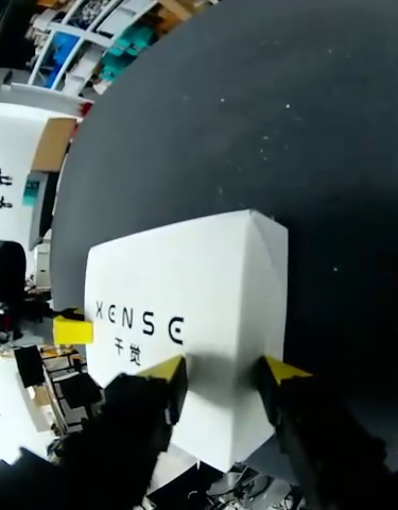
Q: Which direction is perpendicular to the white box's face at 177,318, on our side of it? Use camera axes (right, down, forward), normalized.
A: [-0.67, -0.15, -0.73]
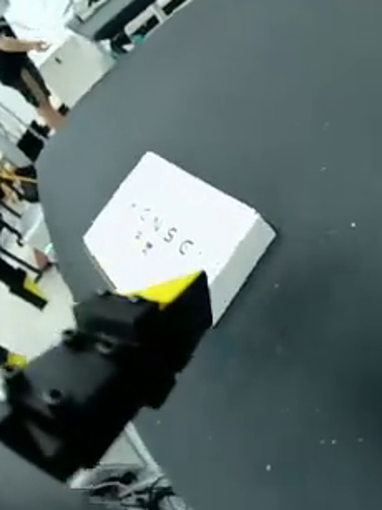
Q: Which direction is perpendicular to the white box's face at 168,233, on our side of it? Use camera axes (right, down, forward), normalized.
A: [-0.58, -0.39, -0.71]
